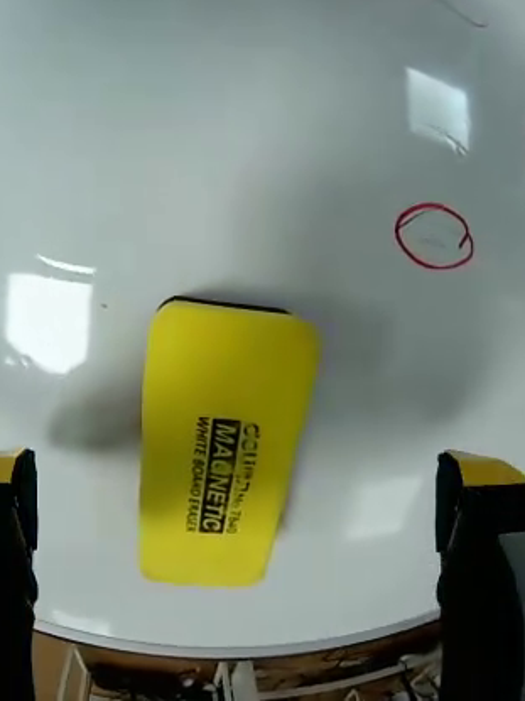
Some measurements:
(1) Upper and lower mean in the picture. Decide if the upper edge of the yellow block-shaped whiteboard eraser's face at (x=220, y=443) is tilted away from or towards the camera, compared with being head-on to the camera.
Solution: towards
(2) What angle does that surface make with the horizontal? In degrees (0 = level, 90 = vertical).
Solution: 1 degree
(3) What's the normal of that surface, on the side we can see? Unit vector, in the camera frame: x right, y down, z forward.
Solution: [0.16, 0.21, -0.96]
